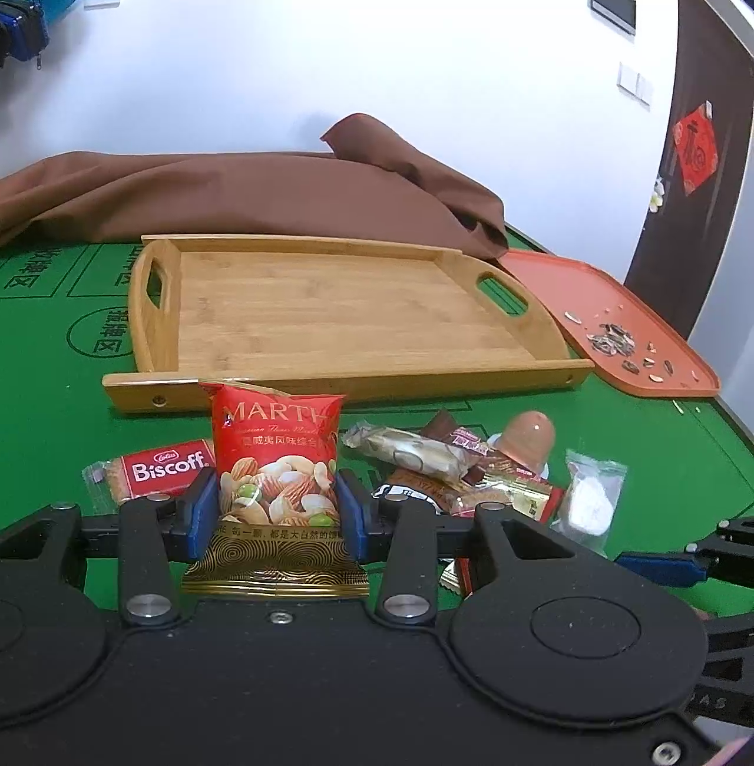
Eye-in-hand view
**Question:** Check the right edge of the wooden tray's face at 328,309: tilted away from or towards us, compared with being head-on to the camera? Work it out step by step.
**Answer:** Normal (right, down, forward): [0.23, -0.79, -0.57]
Result: Away

